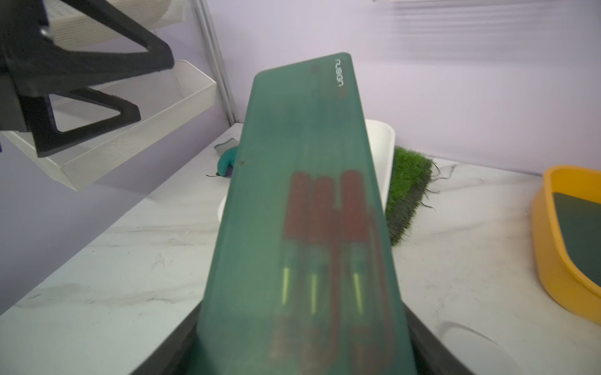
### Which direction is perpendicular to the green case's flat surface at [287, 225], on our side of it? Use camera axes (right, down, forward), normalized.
[-0.20, -0.56, -0.81]

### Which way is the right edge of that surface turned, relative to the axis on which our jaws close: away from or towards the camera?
Towards the camera.

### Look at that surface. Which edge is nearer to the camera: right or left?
The right edge.

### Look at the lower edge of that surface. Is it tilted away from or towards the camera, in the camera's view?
Towards the camera.

